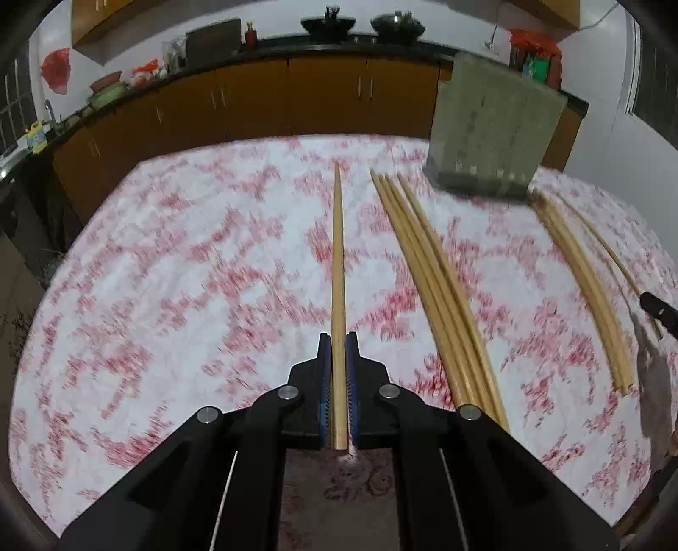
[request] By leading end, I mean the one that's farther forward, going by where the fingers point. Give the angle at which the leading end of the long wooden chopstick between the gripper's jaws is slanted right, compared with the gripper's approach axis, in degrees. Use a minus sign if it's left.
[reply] 0
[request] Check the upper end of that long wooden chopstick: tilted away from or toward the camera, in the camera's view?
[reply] away
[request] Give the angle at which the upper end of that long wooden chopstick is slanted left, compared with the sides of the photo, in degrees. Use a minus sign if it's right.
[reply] 0
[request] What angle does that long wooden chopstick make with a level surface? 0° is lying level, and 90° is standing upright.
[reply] 4 degrees
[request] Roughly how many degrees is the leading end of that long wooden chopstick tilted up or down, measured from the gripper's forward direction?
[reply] 32 degrees up
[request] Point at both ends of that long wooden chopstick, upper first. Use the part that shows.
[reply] (337, 163) and (339, 449)
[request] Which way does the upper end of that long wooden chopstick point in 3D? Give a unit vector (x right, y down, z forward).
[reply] [-0.01, -0.74, 0.68]
